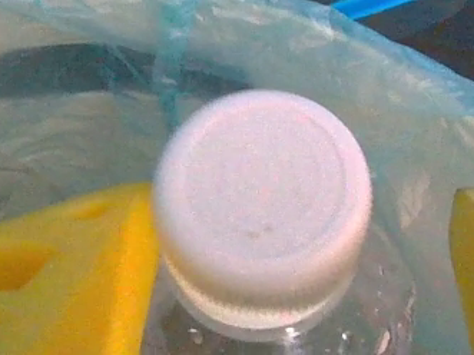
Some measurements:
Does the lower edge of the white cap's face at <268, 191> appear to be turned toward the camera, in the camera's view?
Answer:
yes
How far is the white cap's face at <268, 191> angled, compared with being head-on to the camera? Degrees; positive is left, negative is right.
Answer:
-2
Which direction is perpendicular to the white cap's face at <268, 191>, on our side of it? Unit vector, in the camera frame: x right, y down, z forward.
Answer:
x=-0.01, y=-0.36, z=-0.93
